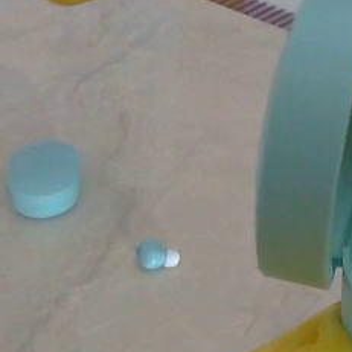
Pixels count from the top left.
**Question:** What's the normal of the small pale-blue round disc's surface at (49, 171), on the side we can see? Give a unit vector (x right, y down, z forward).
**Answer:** x=0.04, y=-0.72, z=-0.69

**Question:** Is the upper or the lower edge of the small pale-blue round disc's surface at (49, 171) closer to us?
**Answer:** Lower.

